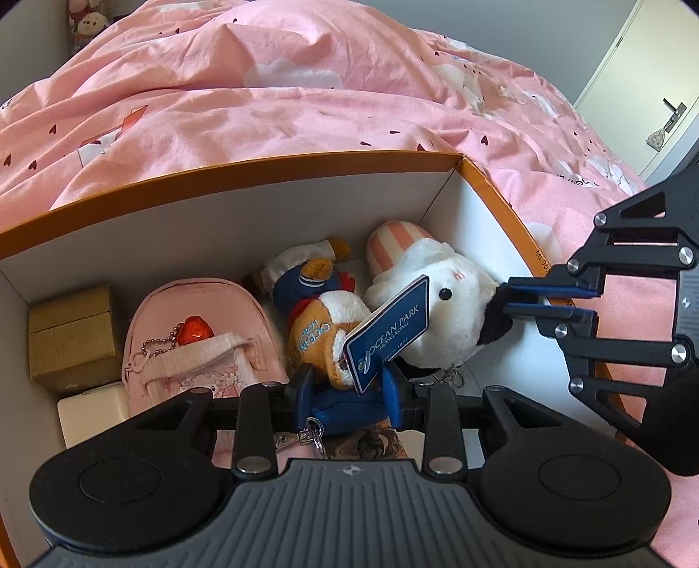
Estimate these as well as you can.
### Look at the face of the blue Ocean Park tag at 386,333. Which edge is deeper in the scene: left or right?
the right edge

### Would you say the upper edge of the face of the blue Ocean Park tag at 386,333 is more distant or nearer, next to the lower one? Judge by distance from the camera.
nearer

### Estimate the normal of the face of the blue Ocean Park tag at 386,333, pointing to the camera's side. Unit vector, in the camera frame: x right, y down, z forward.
[0.61, 0.08, -0.79]

